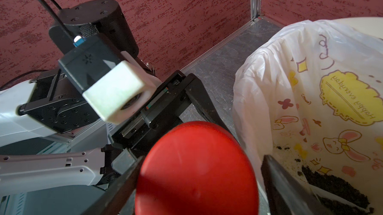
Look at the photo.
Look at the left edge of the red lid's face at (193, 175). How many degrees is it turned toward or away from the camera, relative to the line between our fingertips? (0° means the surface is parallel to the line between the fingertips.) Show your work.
Normal (right, down, forward): [-0.12, -0.16, -0.98]
Line between the fingertips: [1.00, 0.01, -0.09]
Result: away by 2°
